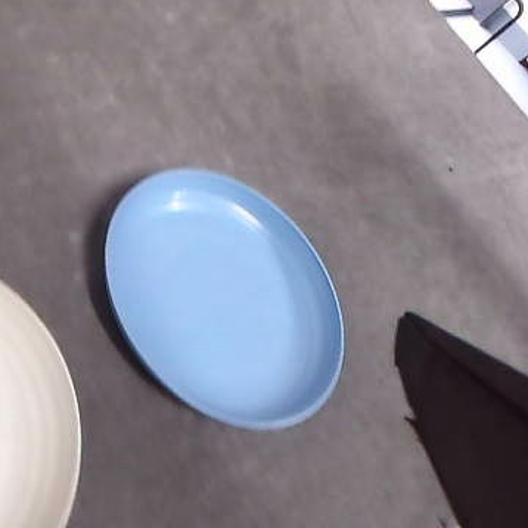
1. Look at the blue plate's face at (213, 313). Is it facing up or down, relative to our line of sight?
up
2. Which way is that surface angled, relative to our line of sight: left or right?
right
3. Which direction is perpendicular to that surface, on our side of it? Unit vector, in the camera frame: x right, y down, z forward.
[0.57, -0.47, -0.68]
